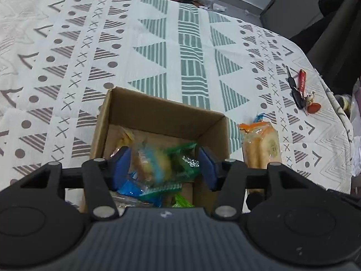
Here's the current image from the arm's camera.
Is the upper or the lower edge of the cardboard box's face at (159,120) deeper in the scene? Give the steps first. Normal (right, down, forward): (-0.04, 0.89, -0.45)
Result: Lower.
